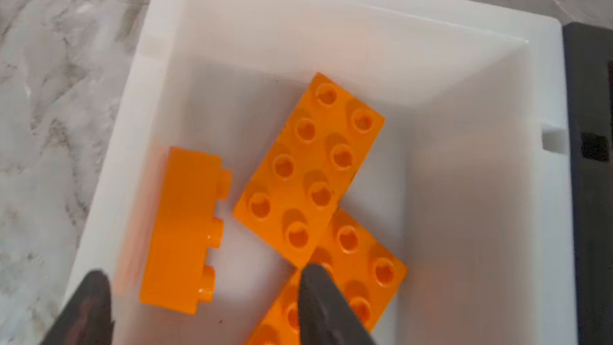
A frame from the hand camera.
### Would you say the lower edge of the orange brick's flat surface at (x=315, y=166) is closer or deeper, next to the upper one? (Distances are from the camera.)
Closer.

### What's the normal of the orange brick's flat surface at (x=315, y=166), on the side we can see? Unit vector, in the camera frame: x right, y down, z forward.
x=0.17, y=-0.13, z=-0.98

